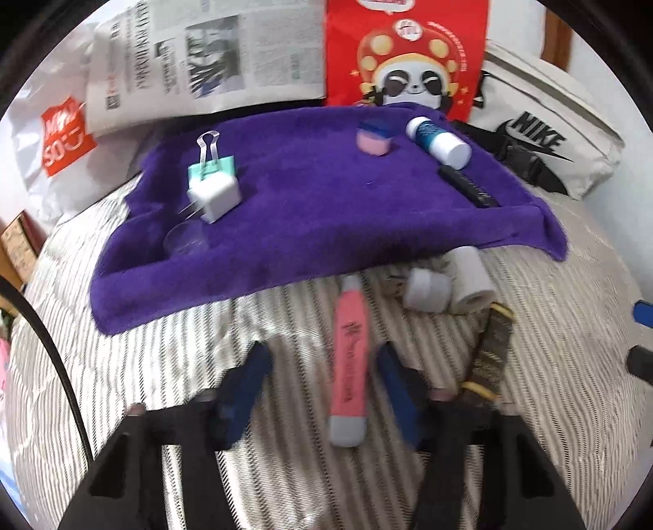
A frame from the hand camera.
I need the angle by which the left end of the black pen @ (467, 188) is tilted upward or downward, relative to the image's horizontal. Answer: 37° upward
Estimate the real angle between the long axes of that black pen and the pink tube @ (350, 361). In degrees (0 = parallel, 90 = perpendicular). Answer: 33°
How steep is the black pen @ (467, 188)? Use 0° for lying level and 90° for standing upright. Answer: 2°
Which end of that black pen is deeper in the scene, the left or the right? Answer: the left end
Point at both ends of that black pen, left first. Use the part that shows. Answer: (438, 167) and (495, 211)
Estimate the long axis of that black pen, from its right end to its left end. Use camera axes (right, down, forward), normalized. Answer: x=-0.49, y=-0.67, z=0.55
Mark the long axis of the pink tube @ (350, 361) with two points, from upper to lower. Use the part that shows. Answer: (351, 275) and (346, 447)
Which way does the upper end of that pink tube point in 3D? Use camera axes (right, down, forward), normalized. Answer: x=0.05, y=-0.83, z=0.56
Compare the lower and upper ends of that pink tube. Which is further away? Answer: the upper end
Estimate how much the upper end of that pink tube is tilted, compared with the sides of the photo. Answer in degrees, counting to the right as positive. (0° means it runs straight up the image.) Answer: 2
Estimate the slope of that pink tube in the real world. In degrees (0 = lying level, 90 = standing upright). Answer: 4°
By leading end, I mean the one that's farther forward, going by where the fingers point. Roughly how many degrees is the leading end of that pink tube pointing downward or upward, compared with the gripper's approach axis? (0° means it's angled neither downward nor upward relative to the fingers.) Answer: 45° upward
